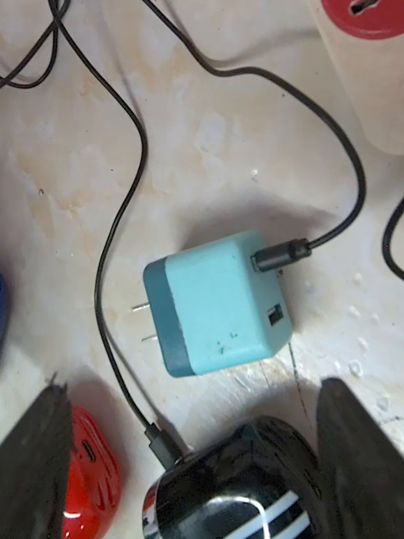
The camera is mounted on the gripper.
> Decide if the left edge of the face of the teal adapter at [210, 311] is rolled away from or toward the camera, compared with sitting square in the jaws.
Away.
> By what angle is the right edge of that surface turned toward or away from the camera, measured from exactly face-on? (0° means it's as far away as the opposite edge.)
Toward by 28°.
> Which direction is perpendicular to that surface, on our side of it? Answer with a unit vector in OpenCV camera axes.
[-0.47, 0.15, -0.87]
